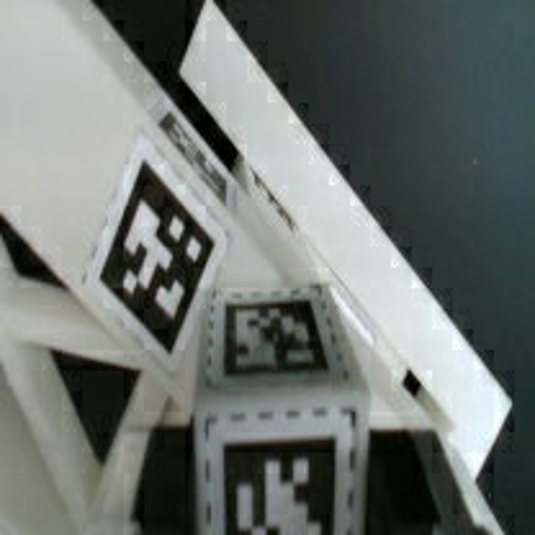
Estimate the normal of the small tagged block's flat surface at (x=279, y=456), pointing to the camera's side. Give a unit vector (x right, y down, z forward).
[0.11, 0.30, -0.95]

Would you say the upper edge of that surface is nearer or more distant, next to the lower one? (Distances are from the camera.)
nearer

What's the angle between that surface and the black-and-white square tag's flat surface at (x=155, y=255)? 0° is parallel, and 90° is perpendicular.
2 deg

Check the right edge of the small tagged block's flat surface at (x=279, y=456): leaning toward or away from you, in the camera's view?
away

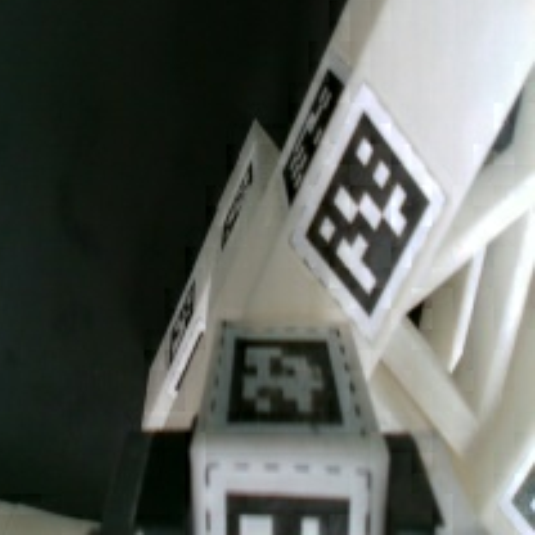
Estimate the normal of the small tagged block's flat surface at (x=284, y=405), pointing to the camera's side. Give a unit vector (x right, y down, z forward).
[0.00, -0.94, -0.35]

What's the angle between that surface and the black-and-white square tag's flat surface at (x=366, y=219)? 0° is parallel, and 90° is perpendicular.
89 deg

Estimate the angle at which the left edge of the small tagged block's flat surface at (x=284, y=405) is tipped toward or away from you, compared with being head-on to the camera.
toward by 2 deg

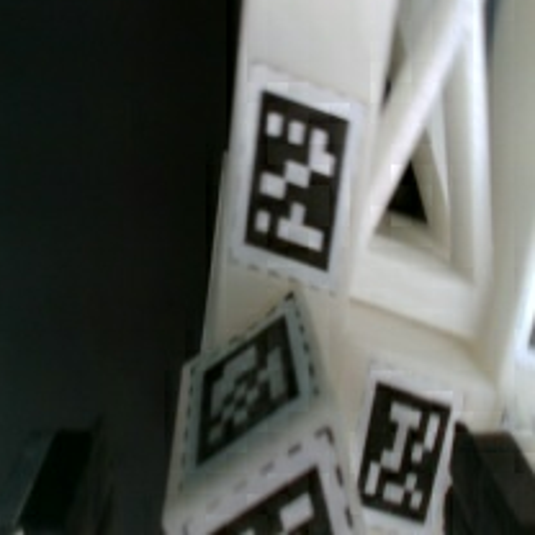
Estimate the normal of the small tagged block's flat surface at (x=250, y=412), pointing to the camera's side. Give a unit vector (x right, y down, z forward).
[-0.38, -0.86, -0.35]

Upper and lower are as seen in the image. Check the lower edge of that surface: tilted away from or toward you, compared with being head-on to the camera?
toward

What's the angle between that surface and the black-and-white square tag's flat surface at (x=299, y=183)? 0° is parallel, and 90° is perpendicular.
89 deg

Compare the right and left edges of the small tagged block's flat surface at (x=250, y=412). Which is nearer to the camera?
right

